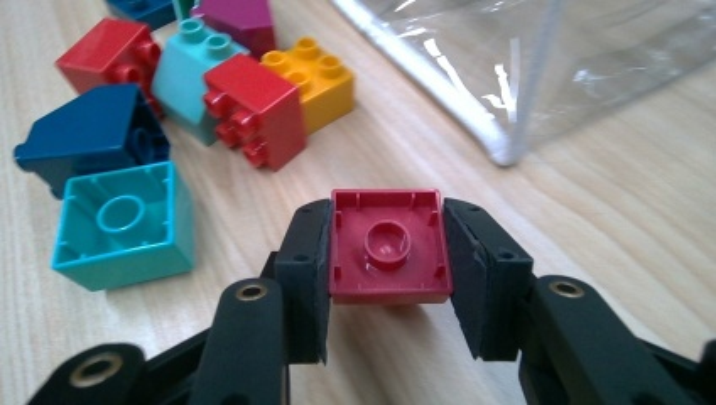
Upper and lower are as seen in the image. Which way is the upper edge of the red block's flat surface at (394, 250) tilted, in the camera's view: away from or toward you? Away from me.
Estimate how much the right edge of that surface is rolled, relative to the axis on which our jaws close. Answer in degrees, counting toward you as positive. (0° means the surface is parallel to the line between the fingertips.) 2
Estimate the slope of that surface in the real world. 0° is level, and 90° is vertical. 5 degrees.
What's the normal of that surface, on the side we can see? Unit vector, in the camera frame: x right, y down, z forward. x=-0.02, y=-0.59, z=-0.80
